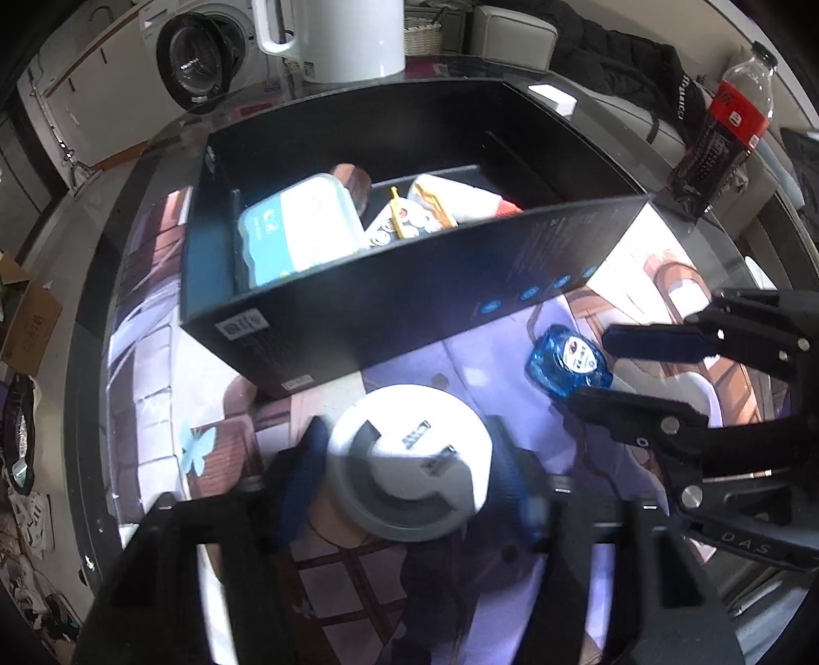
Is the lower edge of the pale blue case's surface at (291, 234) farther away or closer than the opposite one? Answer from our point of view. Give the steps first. Normal (right, down, forward): [-0.05, -0.13, -0.99]
Result: closer
